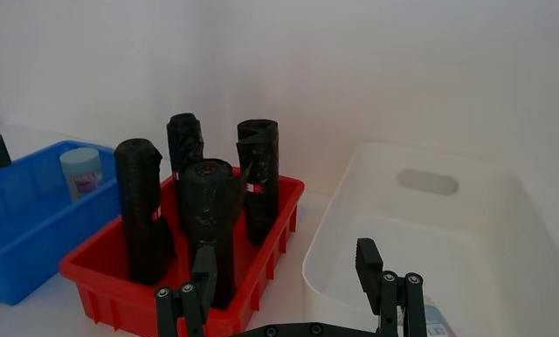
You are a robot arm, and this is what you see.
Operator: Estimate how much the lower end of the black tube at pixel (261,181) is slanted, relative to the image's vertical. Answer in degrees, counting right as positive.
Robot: 3
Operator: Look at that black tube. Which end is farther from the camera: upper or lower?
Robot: lower
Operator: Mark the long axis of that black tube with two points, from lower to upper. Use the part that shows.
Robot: (264,244) and (258,119)
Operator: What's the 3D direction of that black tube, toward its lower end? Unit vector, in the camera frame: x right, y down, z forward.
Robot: (0.02, 0.89, 0.46)
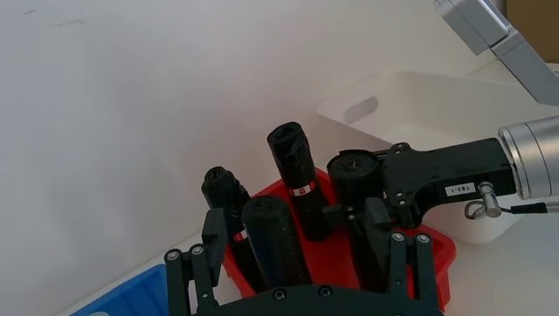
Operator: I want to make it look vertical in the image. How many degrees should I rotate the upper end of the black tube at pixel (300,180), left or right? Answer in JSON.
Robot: {"turn": "right", "degrees": 20}
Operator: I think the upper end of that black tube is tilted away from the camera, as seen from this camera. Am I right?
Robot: no
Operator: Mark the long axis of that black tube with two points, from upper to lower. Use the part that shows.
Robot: (281,125) and (321,239)
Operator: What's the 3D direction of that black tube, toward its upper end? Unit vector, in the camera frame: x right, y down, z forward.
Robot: (-0.31, -0.82, -0.48)
